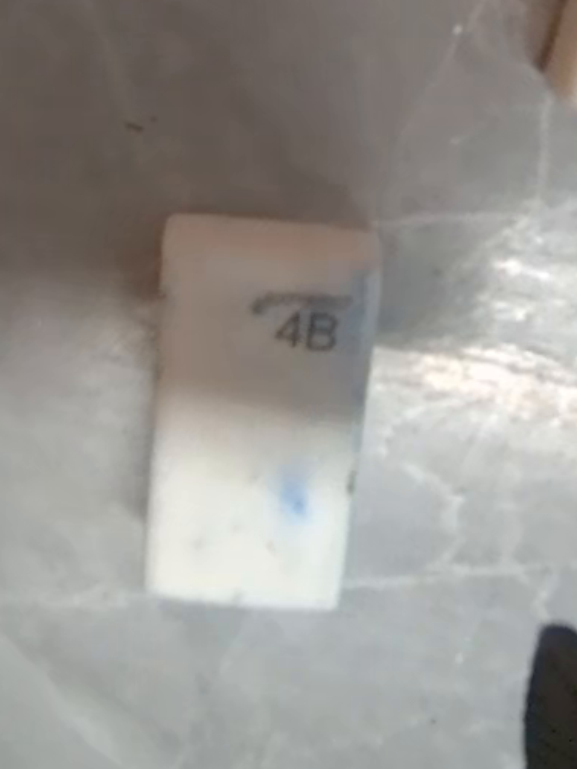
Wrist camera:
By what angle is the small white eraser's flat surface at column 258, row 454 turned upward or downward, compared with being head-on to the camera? 33 degrees downward
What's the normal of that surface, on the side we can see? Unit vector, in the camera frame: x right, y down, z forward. x=0.01, y=0.49, z=-0.87
